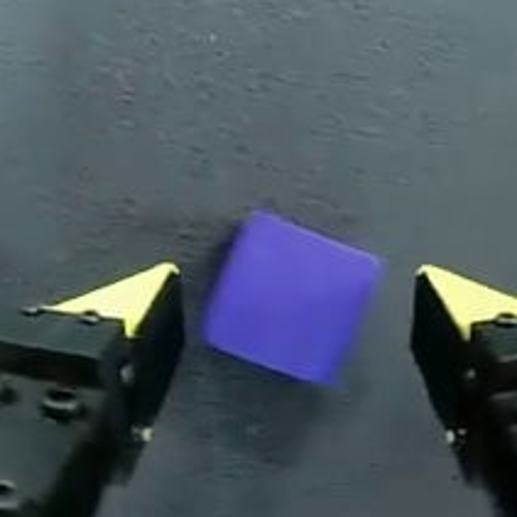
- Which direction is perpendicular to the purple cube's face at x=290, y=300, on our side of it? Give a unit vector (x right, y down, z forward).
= (0.08, 0.00, -1.00)
